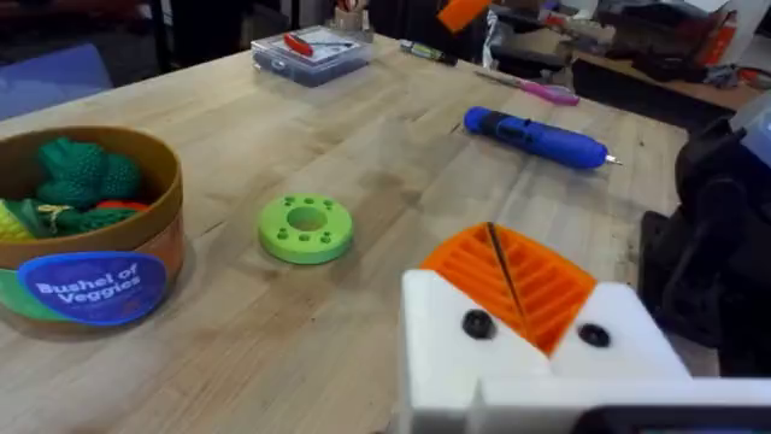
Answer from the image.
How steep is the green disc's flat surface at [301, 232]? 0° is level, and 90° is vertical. 1°
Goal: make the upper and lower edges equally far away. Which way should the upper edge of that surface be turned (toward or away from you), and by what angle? turn it toward me by 50°
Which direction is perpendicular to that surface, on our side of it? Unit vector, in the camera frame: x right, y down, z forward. (0.14, -0.78, -0.60)
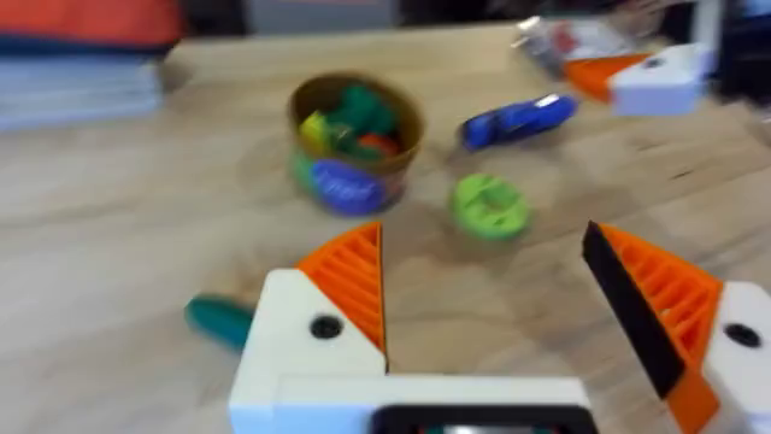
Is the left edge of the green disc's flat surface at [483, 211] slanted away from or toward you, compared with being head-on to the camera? toward me
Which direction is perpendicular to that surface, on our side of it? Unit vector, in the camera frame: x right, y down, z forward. (0.18, -0.61, -0.77)
